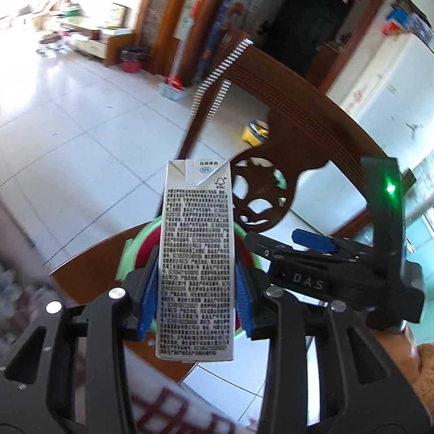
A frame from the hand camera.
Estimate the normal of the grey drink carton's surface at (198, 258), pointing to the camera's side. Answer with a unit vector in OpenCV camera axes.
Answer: [0.08, -0.23, -0.97]
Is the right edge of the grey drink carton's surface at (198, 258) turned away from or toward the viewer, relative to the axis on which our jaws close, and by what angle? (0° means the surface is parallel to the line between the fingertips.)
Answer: toward by 1 deg
